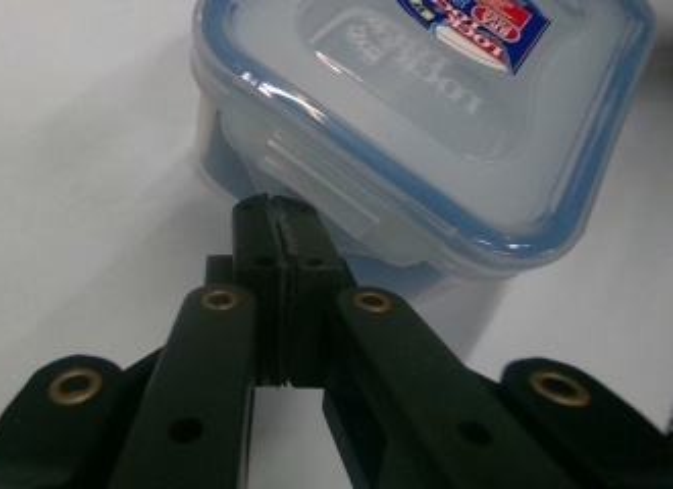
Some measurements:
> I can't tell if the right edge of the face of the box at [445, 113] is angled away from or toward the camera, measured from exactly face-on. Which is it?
Away from the camera.
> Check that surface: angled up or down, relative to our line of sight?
Up.
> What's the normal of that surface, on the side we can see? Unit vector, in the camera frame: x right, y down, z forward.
x=0.33, y=-0.37, z=-0.87
